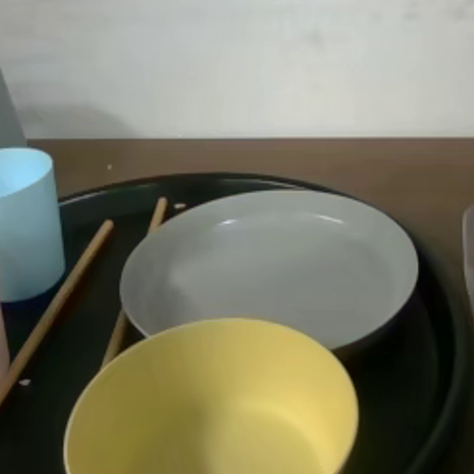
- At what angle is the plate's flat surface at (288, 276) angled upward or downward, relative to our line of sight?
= 54° up
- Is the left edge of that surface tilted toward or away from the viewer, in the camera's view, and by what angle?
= 5° away
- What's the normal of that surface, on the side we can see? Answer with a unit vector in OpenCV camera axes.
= x=-0.09, y=-0.84, z=-0.53
